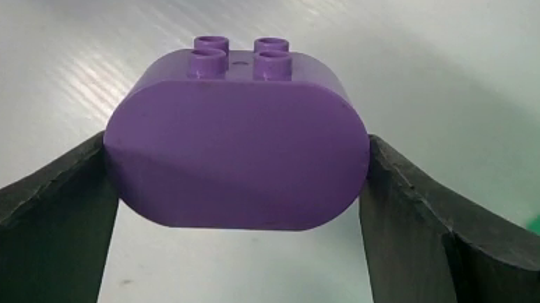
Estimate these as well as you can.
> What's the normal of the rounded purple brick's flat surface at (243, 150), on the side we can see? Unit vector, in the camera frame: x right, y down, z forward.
x=0.00, y=0.37, z=-0.93
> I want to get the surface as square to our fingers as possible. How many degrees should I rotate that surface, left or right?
0°.
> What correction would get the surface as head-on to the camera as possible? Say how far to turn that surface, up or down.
Turn it 22° up.
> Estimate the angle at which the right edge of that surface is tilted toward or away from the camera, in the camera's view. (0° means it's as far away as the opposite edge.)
3° toward.
